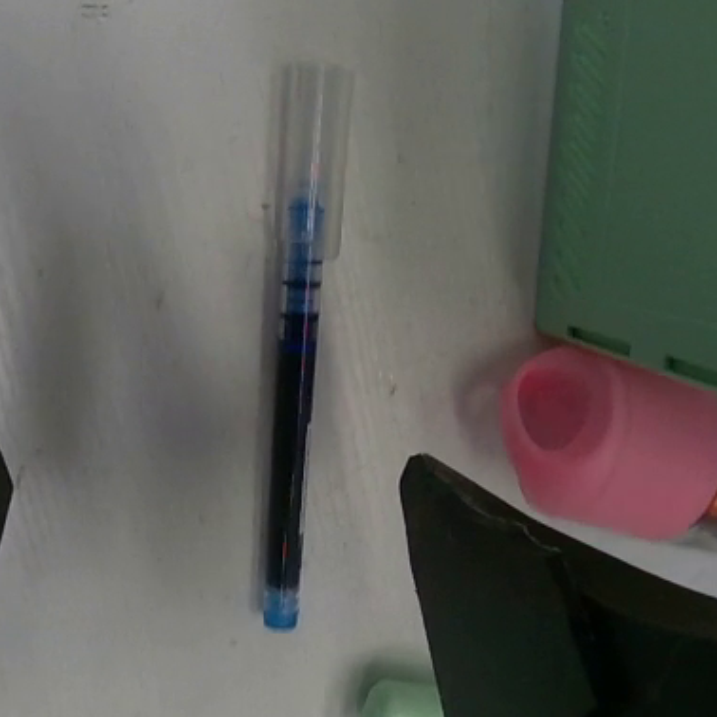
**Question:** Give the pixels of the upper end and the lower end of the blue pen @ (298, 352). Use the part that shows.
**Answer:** (319, 63) and (276, 630)

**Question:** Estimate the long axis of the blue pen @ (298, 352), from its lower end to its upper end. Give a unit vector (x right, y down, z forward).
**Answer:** x=0.09, y=-0.99, z=-0.15

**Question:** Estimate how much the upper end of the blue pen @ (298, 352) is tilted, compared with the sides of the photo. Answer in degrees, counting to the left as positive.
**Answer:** -4

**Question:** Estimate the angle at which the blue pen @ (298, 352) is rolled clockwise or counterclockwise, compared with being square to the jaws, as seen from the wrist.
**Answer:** Clockwise by 4°

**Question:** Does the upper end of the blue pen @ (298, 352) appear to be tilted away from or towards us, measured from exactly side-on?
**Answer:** Towards us

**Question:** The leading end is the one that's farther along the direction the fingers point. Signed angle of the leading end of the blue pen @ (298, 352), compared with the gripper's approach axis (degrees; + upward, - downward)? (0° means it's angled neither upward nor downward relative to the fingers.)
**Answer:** 50

